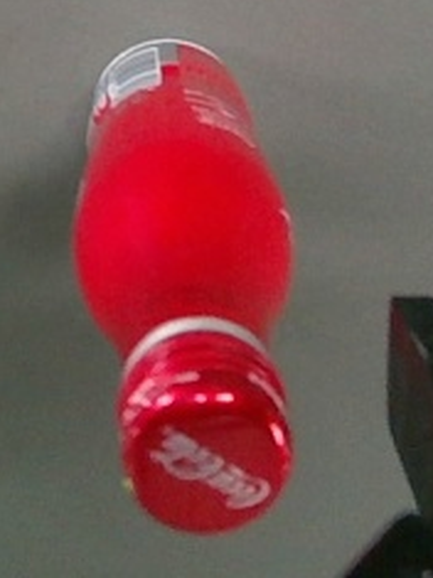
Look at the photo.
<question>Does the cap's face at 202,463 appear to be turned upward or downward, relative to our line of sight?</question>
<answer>Down</answer>
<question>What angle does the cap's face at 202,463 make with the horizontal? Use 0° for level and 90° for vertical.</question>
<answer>5°</answer>
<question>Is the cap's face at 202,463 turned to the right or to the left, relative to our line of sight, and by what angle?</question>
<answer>7° right</answer>
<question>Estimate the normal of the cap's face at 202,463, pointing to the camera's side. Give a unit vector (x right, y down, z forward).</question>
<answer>[0.10, 0.52, -0.85]</answer>
